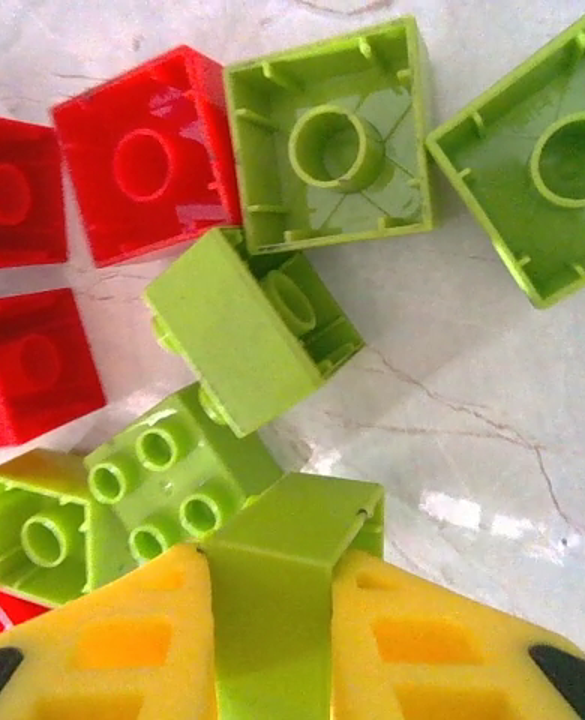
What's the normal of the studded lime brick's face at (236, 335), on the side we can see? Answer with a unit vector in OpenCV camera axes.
(-0.31, 0.20, -0.93)

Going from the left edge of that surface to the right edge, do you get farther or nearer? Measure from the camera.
nearer

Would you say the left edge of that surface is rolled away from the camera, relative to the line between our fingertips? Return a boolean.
true

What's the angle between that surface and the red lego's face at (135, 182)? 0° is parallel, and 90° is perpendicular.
5 degrees

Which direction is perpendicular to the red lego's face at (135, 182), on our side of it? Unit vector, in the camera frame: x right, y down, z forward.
(-0.23, 0.18, -0.96)

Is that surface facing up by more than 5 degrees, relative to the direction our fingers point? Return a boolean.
true

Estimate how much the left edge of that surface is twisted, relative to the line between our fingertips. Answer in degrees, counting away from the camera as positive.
15

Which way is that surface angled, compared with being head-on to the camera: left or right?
left

